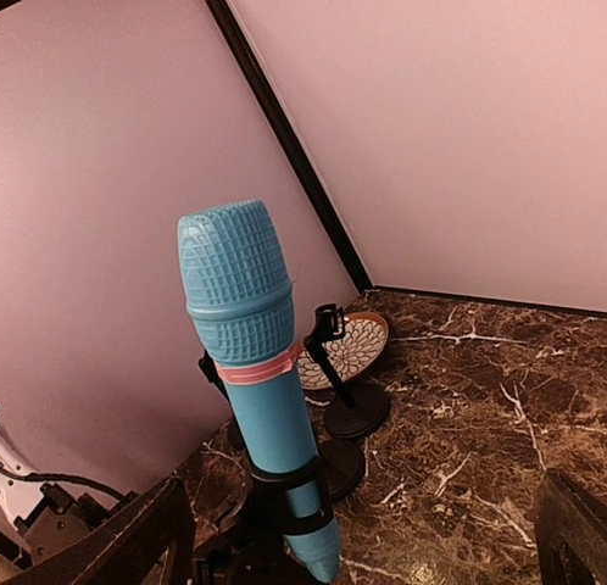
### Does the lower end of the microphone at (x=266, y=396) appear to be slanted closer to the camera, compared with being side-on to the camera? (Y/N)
N

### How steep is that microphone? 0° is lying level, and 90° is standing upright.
72°

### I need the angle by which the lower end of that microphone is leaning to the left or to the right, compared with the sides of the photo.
right by 17°

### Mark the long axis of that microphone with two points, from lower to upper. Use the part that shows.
(x=333, y=580) and (x=216, y=207)

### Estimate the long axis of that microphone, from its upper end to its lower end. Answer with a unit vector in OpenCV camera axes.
[0.19, 0.93, 0.32]

